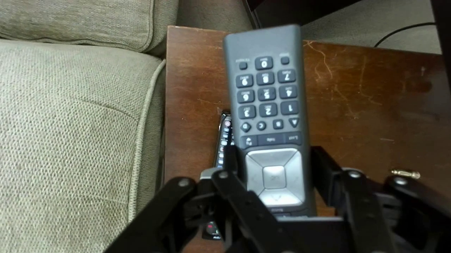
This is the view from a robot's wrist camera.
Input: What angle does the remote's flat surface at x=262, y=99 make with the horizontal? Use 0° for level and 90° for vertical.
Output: 19 deg
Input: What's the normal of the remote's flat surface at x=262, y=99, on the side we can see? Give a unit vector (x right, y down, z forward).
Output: (-0.09, 0.00, -1.00)
